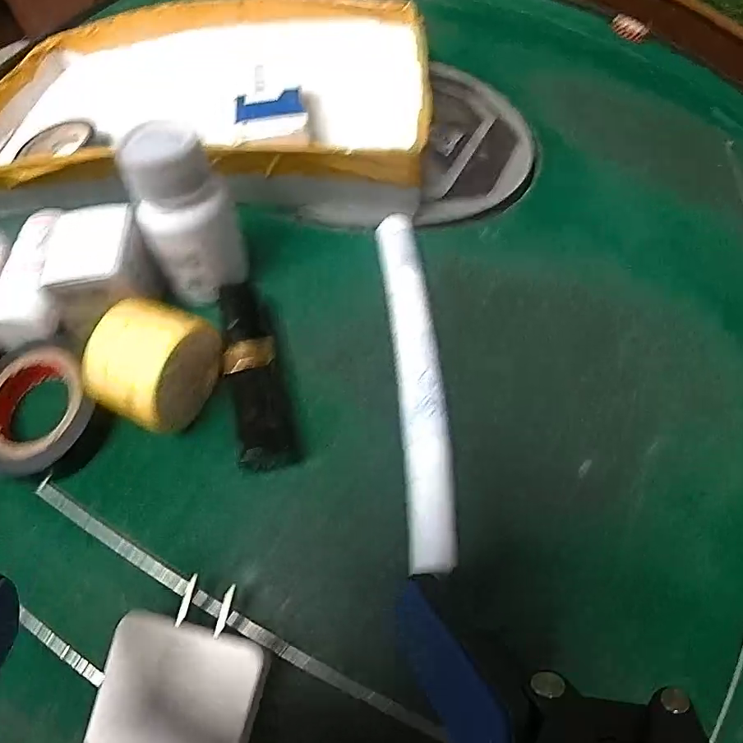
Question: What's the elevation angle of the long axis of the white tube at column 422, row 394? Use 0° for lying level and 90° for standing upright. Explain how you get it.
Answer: Ends: lower column 431, row 575; upper column 393, row 216
Axis, upper to lower (right, down, forward): (0.06, 0.88, -0.47)
Up: (0.06, -0.49, -0.87)
Result: 1 deg

